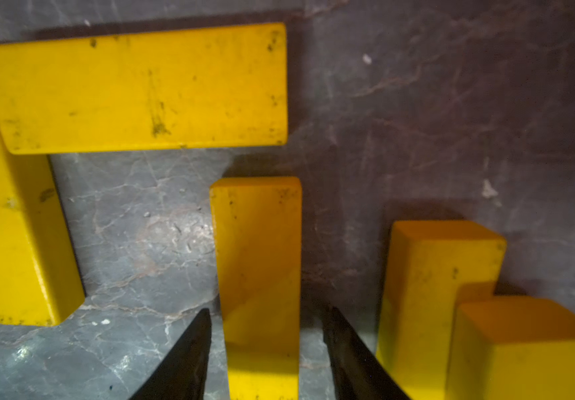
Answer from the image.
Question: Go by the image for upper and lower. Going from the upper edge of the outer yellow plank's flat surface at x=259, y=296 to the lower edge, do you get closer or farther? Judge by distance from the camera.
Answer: Farther.

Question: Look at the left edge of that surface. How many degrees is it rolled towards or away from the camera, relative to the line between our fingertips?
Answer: Away from the camera by 3°.

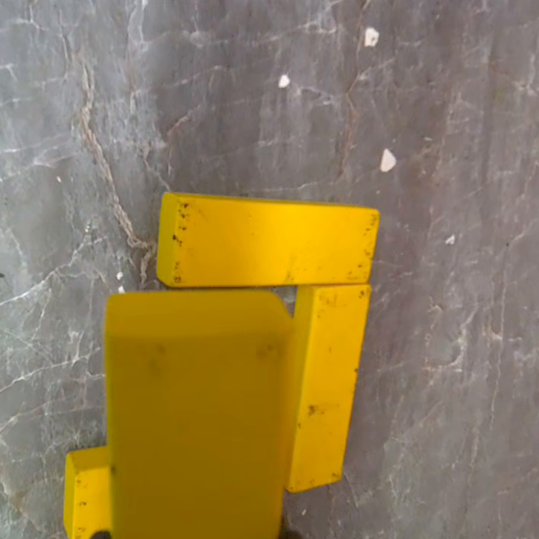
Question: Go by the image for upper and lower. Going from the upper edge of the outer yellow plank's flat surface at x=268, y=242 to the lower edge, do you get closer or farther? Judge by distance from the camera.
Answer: Farther.

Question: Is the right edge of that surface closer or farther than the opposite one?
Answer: Farther.

